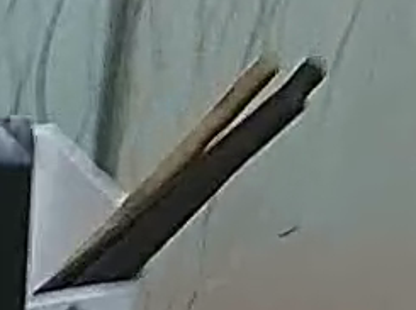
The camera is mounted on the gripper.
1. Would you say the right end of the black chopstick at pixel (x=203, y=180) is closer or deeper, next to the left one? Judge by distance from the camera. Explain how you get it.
Ends: right (x=321, y=64); left (x=84, y=295)
Axis, left to right (right, down, forward): (0.67, -0.66, -0.33)
Result: Closer.
